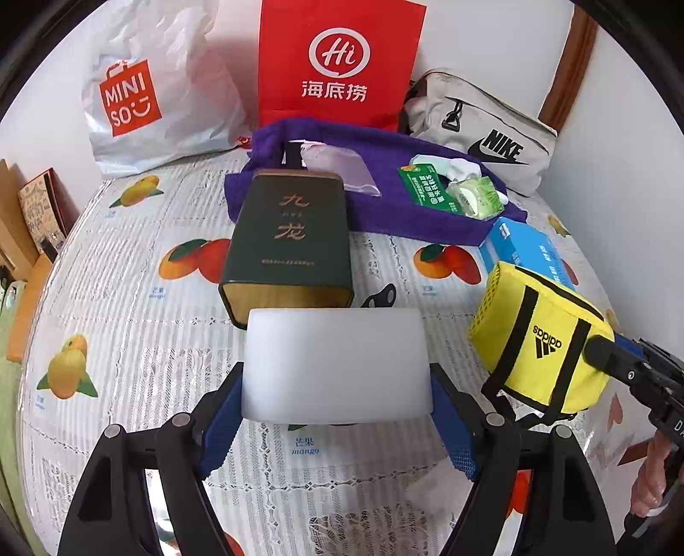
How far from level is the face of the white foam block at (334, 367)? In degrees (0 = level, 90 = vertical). 7 degrees
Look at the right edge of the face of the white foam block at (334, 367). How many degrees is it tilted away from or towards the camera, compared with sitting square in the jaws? away from the camera by 3 degrees
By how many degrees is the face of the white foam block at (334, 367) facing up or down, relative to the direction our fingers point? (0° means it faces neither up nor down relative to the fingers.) up by 44 degrees
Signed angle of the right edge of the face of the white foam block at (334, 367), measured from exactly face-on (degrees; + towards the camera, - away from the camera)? -3
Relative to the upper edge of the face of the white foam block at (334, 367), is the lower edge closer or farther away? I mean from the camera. closer
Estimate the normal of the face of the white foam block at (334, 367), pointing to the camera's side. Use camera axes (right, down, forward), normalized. [0.08, -0.54, -0.84]
